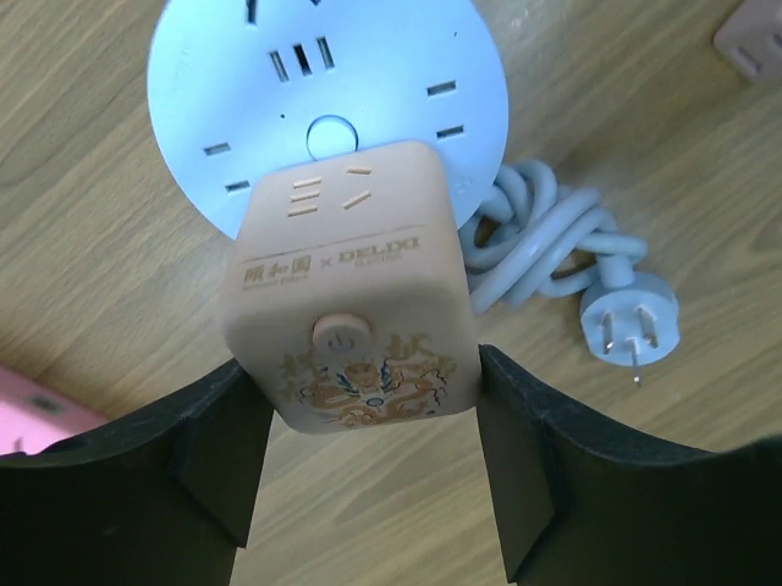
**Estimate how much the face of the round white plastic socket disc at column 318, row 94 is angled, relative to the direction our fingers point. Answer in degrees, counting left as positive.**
-2

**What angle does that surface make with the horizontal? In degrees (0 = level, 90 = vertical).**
24 deg

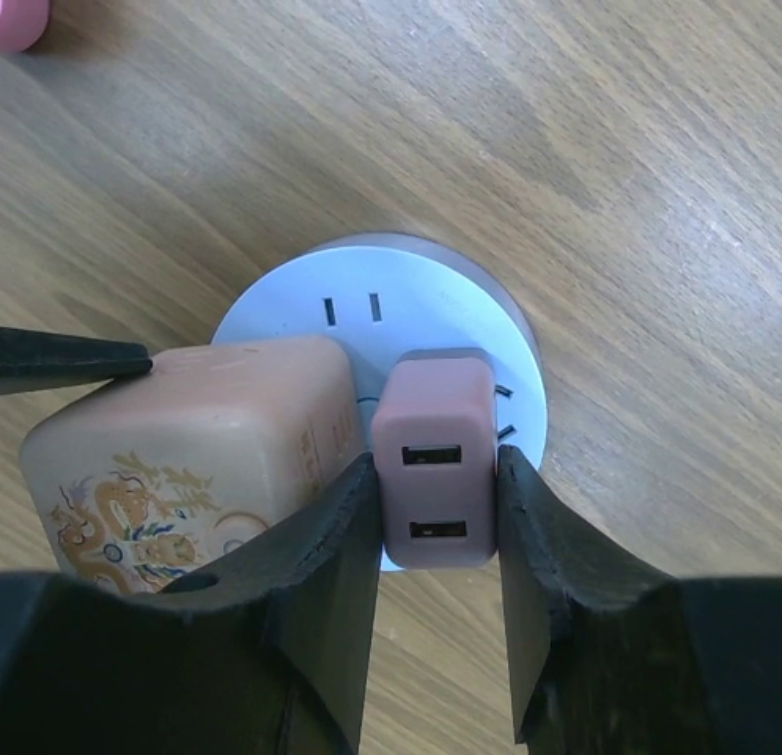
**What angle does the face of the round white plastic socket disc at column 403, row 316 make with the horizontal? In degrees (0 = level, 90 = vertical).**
6 deg

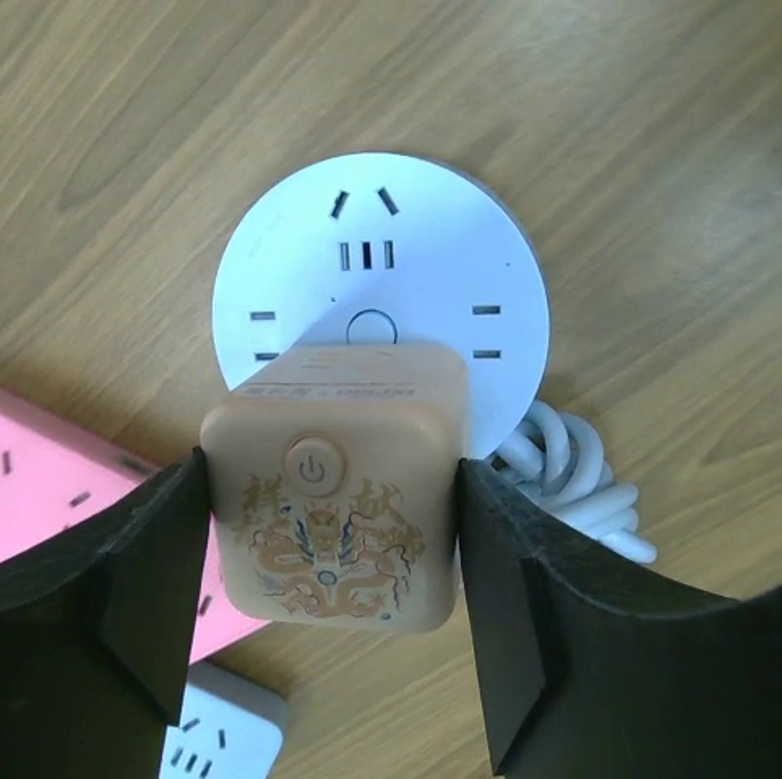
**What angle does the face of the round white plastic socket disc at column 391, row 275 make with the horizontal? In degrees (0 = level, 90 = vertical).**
2 deg

